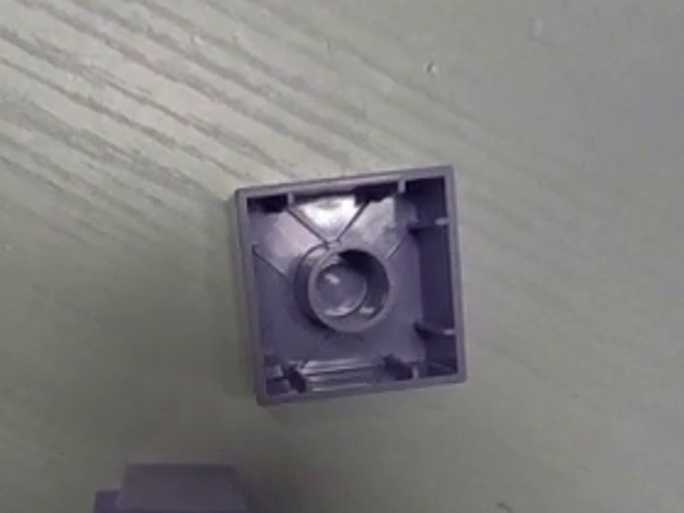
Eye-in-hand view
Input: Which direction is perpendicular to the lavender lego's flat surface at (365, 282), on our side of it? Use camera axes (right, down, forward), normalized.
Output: [0.08, 0.06, -0.99]
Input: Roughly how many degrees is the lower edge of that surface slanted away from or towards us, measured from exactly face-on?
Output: 5 deg away
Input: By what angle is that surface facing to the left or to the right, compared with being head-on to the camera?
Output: 6 deg right
